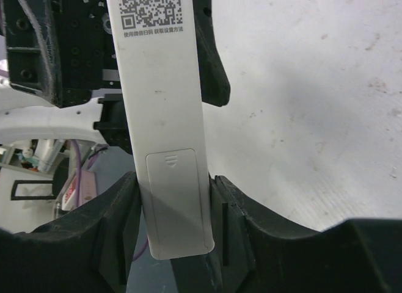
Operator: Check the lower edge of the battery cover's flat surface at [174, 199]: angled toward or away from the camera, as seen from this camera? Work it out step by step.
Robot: Normal (right, down, forward): x=0.15, y=0.31, z=-0.94
Result: away
